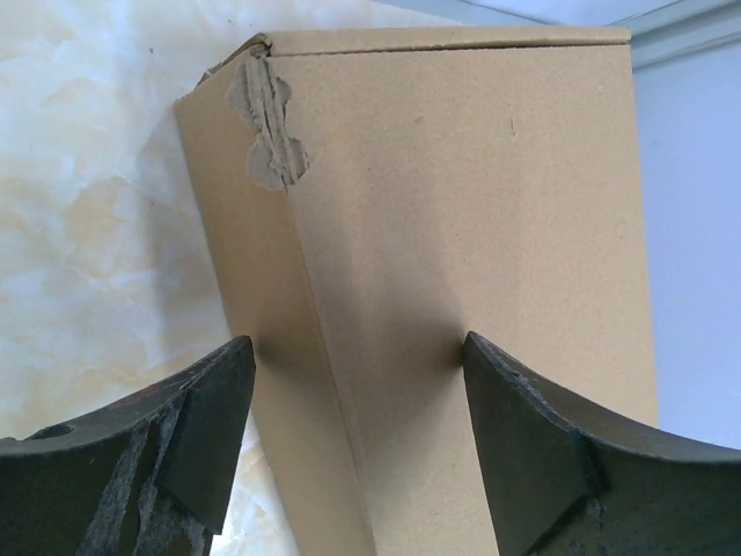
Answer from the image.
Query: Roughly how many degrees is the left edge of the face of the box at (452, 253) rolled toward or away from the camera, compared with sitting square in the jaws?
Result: Toward by 33 degrees
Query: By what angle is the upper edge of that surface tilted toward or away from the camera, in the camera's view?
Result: Toward by 6 degrees
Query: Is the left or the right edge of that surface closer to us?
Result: Left
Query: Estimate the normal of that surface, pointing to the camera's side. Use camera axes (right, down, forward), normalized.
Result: (0.55, 0.11, -0.83)
